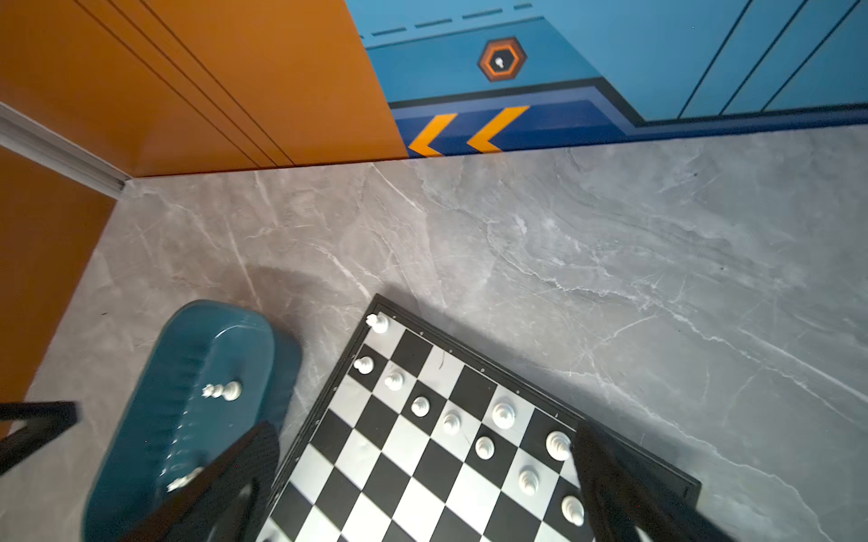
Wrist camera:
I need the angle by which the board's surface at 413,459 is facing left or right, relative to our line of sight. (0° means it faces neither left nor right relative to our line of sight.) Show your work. Normal (right, down, forward): (-0.22, -0.33, -0.92)
Result: Left by 17 degrees
